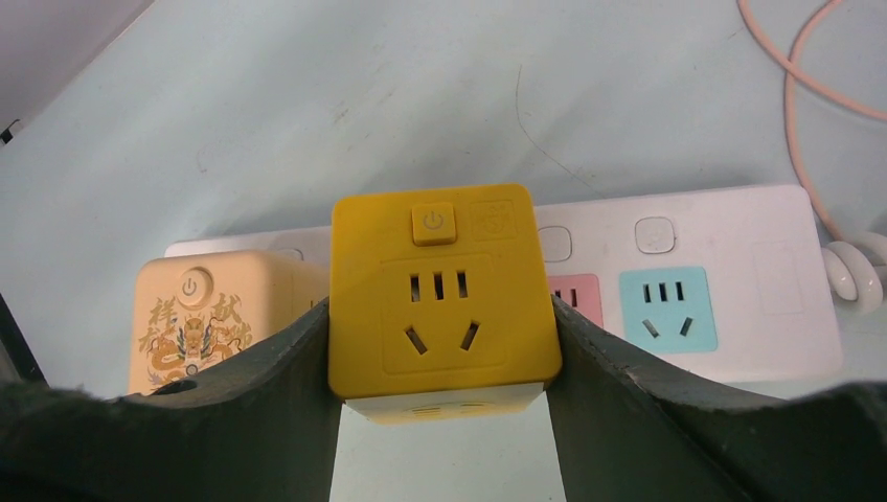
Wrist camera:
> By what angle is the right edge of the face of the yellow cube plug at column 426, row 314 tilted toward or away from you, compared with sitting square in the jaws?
Toward me by 2°.
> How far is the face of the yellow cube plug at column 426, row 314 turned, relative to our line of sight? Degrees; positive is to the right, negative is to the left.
-4
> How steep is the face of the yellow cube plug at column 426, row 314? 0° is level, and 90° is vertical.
14°.
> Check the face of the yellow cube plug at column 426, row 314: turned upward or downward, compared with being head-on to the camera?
Upward.
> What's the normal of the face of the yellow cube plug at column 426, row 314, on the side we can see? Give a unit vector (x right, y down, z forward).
x=-0.04, y=-0.39, z=-0.92
